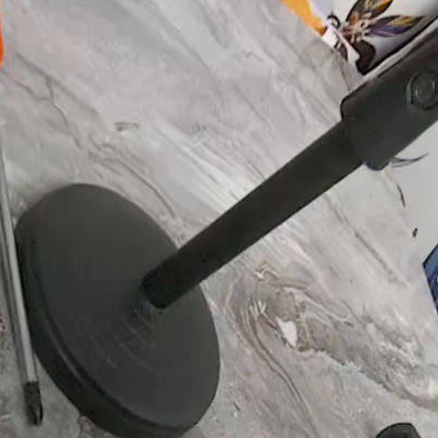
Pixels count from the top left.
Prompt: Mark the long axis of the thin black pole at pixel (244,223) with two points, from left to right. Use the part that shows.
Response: (145,297) and (351,143)

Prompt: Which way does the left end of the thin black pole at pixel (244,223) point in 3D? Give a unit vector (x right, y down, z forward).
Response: x=-0.72, y=0.49, z=0.49

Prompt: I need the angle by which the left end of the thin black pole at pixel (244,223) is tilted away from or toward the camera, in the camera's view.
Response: 29° away

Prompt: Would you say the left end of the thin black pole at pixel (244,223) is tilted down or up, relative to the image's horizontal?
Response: down

